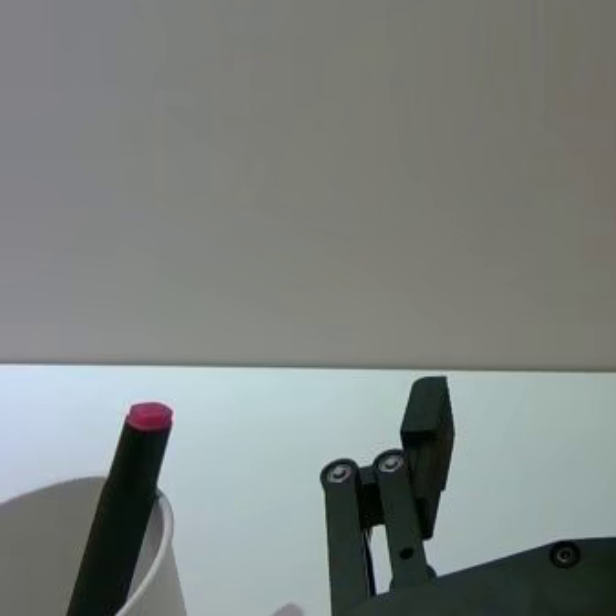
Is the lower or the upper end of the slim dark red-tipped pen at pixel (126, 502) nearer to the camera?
upper
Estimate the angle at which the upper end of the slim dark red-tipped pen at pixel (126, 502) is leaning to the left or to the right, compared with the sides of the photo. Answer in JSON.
{"direction": "right", "degrees": 16}
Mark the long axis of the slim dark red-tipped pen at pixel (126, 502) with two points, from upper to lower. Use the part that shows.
(154, 402) and (92, 615)
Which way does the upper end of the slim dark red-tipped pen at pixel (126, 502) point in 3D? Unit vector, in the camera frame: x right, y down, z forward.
[0.22, -0.96, -0.15]
